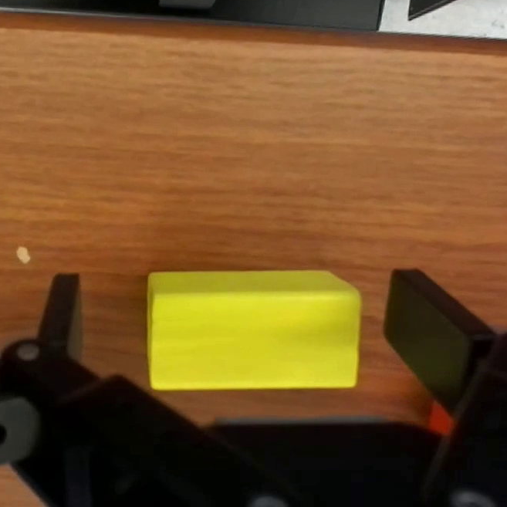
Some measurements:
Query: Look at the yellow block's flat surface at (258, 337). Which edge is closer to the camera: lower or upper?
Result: The upper edge.
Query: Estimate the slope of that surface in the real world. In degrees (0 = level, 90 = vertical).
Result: 3 degrees.
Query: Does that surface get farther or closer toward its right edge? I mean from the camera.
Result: Farther.
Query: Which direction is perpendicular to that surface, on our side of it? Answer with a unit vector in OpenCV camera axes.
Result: (0.16, 0.17, -0.97)
